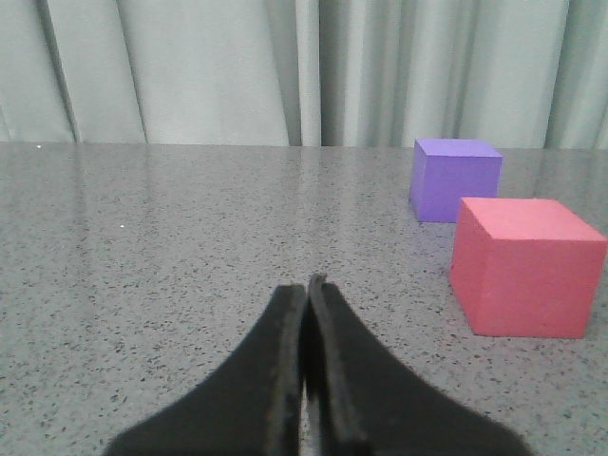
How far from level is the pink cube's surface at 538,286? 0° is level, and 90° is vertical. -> 90 deg
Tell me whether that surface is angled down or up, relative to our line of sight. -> down
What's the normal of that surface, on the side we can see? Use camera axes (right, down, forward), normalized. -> [-0.04, 0.41, -0.91]
